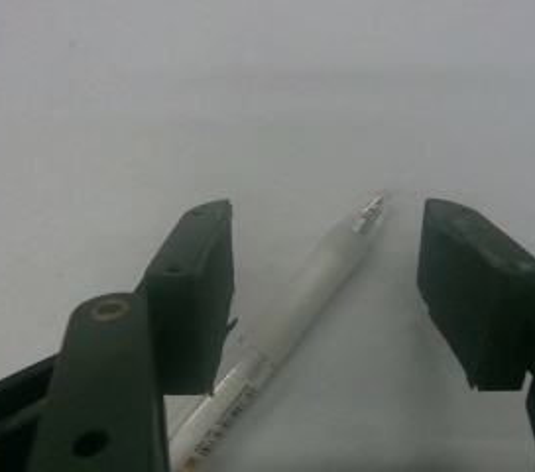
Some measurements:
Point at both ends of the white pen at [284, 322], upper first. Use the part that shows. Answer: [381, 193] and [172, 470]
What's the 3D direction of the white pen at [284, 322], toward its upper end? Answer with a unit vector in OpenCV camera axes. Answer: (0.62, -0.76, 0.22)
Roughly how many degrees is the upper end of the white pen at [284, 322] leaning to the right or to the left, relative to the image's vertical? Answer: to the right by 37°
